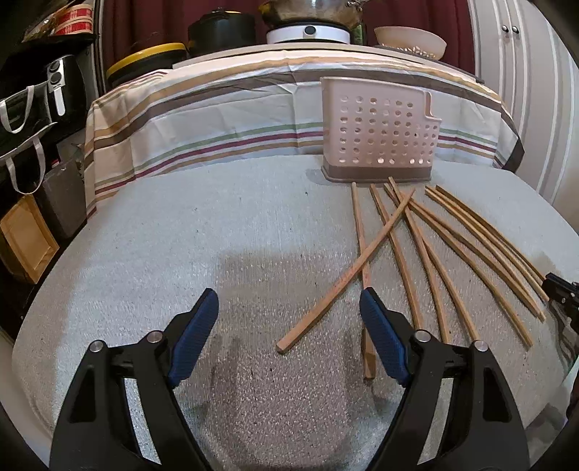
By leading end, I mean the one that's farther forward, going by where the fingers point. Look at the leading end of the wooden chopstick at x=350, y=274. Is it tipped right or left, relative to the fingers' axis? right
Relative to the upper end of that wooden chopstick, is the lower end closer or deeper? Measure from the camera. closer
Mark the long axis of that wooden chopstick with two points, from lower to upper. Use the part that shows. x=277, y=351 and x=414, y=191
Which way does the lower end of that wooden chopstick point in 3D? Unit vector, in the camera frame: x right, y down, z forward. (-0.68, 0.51, -0.53)
